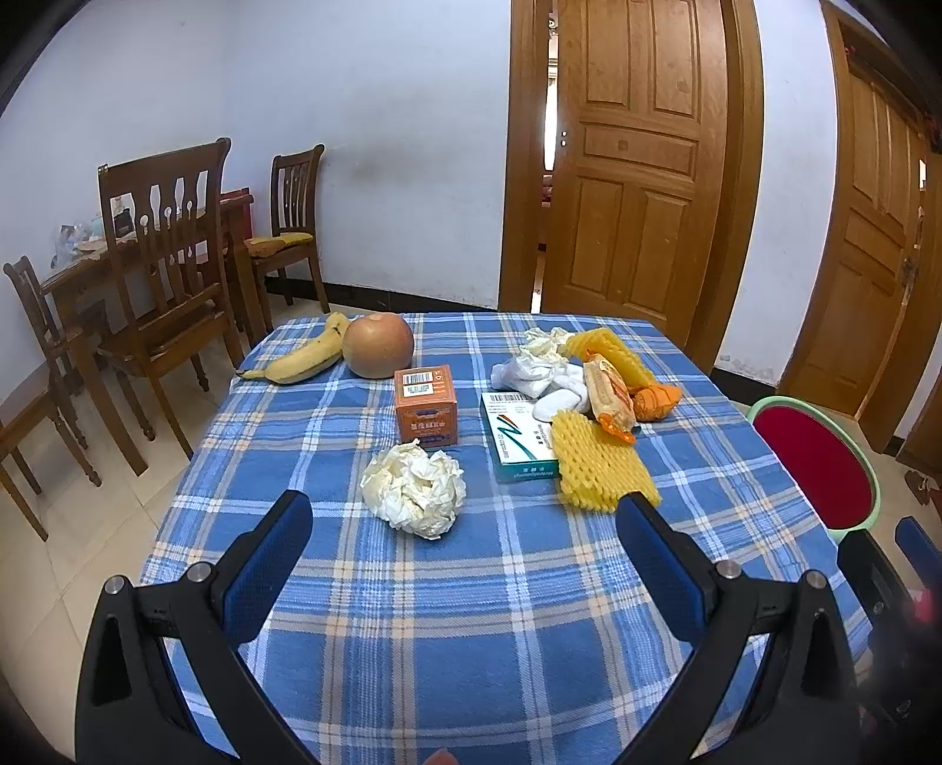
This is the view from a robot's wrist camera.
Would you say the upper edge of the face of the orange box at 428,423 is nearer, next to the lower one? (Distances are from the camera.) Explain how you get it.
Normal (right, down, forward): [0.19, 0.60, -0.78]
Result: Yes

